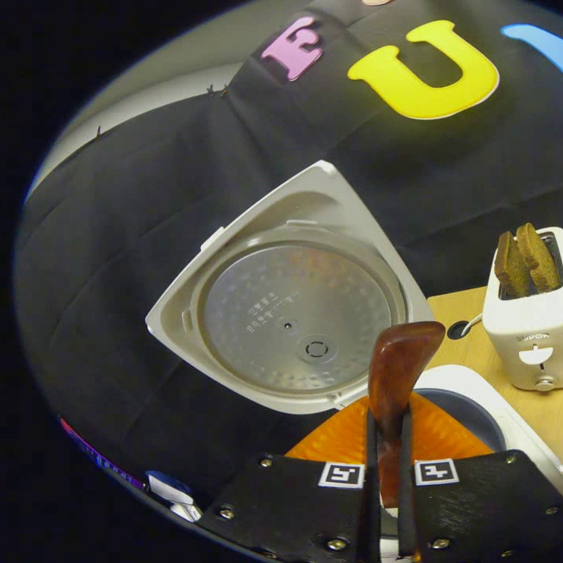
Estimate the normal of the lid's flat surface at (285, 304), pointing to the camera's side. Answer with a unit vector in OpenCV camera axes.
x=-0.08, y=0.40, z=-0.91
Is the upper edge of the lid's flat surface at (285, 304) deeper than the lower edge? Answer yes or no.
No.
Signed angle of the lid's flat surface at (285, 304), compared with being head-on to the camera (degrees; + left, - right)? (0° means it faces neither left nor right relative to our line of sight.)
4
